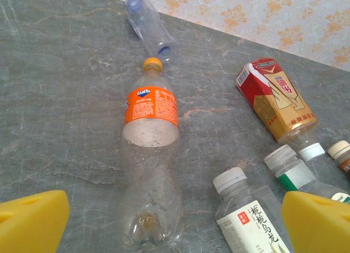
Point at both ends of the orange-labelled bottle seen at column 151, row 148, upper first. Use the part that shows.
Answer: column 148, row 58 and column 153, row 248
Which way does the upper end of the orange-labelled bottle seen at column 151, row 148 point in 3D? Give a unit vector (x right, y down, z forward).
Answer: [-0.08, -0.87, 0.49]
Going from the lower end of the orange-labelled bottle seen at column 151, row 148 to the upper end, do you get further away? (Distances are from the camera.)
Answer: yes
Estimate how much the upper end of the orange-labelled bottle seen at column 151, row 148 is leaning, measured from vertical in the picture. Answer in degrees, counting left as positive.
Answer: 2
